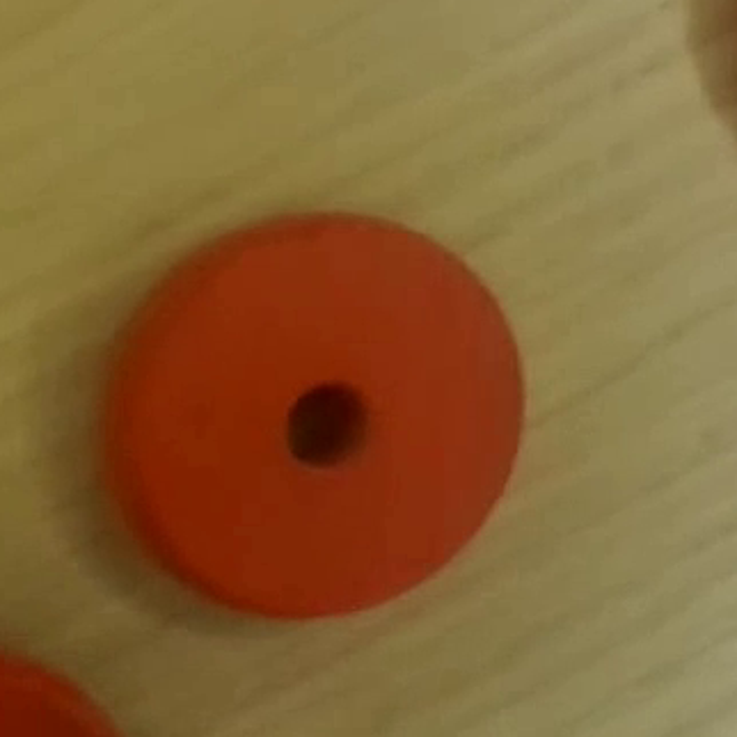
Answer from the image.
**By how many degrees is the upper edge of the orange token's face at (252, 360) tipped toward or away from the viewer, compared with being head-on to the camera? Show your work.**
Normal (right, down, forward): x=0.36, y=0.10, z=-0.93
Result: 6 degrees toward

